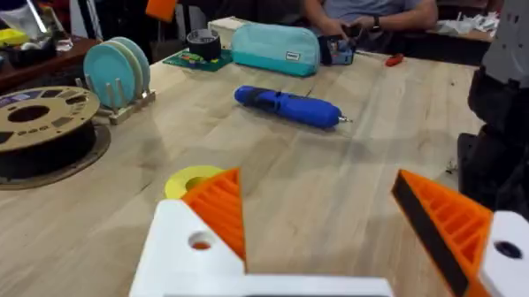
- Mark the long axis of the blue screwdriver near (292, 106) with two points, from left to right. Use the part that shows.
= (235, 91) and (351, 122)
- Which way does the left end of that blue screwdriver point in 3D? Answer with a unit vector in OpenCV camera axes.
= (-0.84, -0.30, 0.45)
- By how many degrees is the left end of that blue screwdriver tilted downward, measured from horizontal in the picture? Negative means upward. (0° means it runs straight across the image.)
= -15
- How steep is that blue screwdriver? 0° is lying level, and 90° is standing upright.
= 1°
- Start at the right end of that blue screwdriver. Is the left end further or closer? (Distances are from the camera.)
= further
